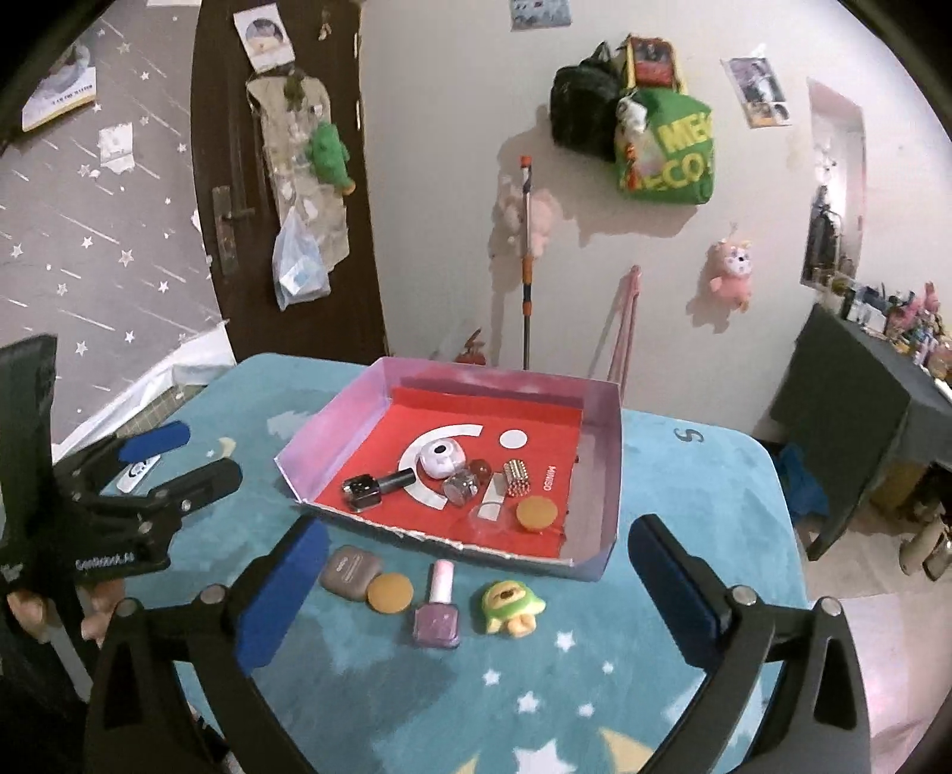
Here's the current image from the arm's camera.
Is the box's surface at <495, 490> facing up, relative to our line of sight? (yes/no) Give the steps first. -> Normal (right, down, forward): [-0.05, -0.84, -0.53]
Result: Yes
